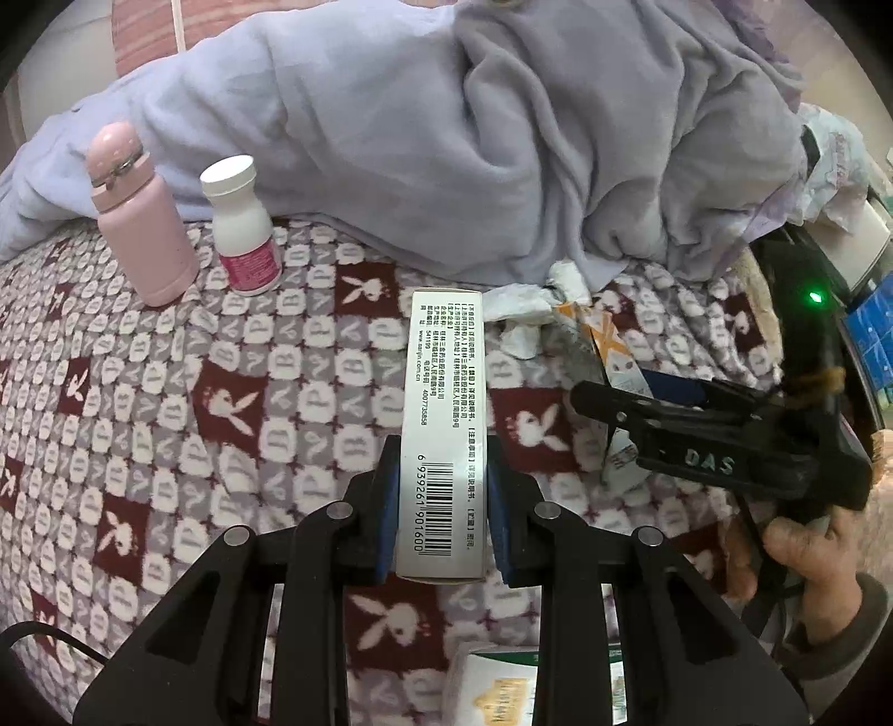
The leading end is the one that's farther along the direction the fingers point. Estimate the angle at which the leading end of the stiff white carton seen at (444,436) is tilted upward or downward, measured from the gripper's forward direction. 53 degrees upward.
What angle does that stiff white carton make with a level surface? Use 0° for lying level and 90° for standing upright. 11 degrees.
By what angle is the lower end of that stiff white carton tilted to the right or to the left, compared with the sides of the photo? 2 degrees to the left.
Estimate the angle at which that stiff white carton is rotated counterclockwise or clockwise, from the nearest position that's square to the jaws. 2 degrees clockwise.
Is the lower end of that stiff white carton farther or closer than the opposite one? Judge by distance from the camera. Closer.
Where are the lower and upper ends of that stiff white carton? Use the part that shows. (440,583) and (448,287)
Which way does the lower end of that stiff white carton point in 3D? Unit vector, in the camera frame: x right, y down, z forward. (-0.02, 0.92, -0.38)
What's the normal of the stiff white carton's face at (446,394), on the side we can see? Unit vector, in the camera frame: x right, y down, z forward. (0.04, -0.41, -0.91)
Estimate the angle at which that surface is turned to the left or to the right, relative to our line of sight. 2 degrees to the right.
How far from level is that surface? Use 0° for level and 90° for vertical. 11 degrees.
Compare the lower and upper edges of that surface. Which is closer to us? The lower edge.
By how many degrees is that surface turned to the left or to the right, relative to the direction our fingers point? 1 degree to the right.
